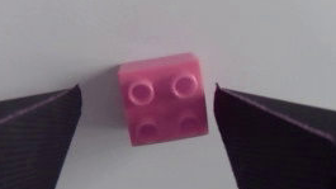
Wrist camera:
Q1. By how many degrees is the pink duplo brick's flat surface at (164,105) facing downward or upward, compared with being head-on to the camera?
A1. Downward by 19°.

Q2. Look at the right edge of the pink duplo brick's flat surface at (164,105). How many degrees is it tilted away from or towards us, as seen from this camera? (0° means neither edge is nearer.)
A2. Away from us by 5°.

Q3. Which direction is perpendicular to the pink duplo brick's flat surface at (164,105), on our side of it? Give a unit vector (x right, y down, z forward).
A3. [0.09, 0.28, -0.95]

